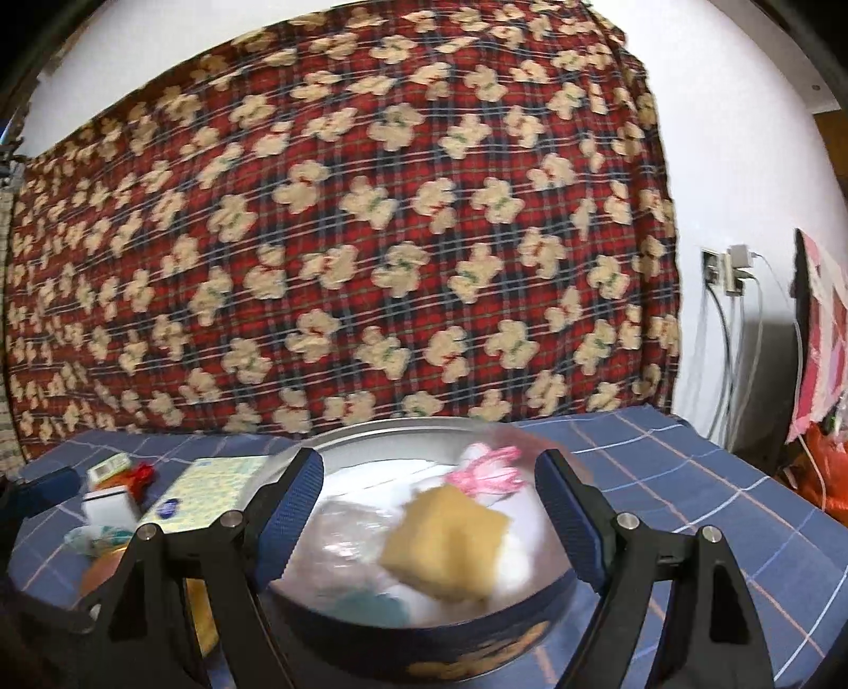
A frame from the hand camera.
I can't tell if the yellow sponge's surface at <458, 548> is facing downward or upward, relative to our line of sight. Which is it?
Up.
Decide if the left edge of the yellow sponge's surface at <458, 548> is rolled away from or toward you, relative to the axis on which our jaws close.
Toward.
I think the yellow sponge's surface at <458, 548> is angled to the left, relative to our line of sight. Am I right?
Nope.
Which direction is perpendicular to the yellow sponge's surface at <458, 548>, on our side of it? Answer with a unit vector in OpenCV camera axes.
[0.43, -0.74, -0.53]
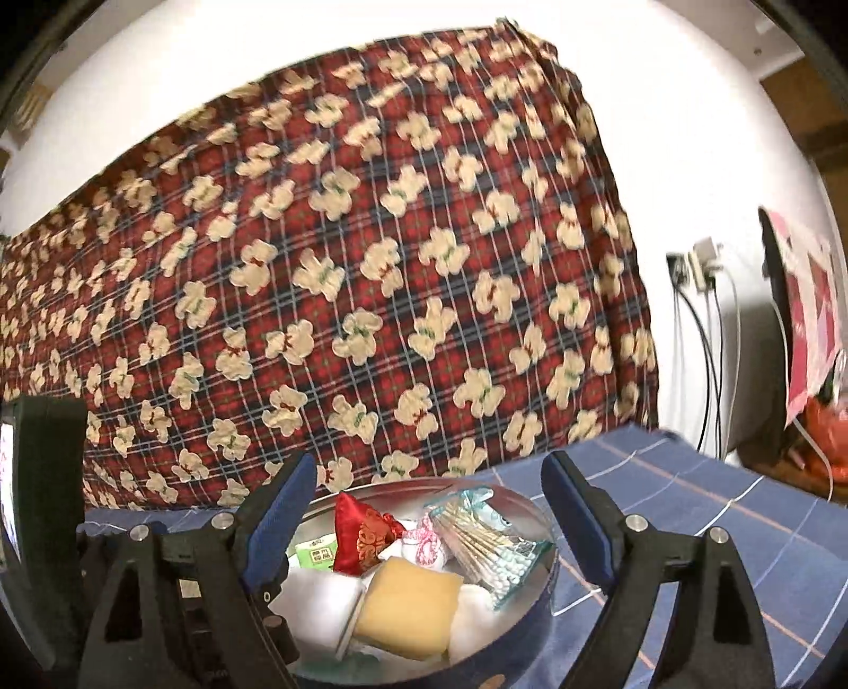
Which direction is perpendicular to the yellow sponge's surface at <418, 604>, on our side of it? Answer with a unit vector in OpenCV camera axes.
[0.32, -0.86, -0.41]
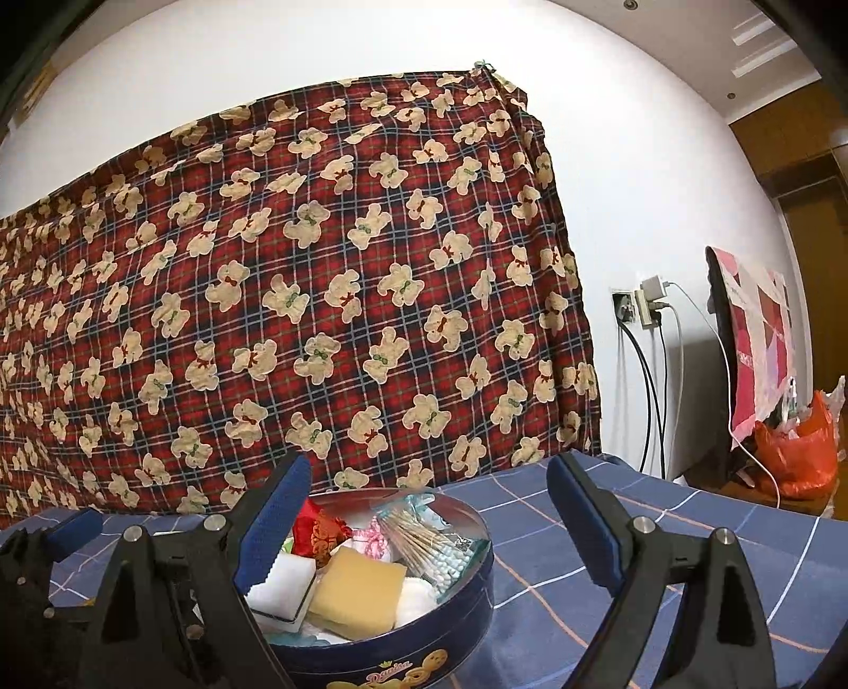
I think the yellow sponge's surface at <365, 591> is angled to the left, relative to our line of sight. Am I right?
Nope.
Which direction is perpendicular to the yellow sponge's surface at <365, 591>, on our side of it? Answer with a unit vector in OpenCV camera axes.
[0.41, -0.87, -0.28]
